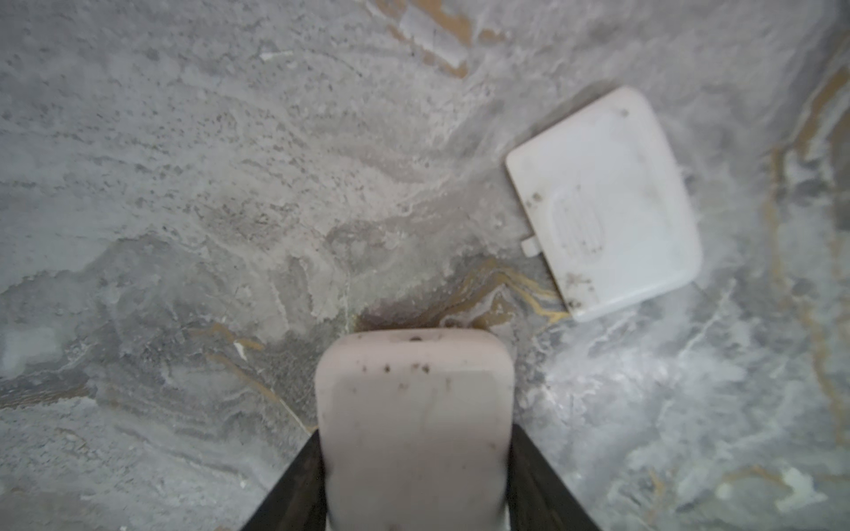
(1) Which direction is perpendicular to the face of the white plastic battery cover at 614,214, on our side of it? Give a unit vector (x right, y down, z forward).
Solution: (-0.17, 0.21, -0.96)
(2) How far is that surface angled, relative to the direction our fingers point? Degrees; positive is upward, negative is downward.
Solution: 12
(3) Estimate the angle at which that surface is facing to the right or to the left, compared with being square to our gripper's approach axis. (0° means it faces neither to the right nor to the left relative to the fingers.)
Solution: 12 deg to the left
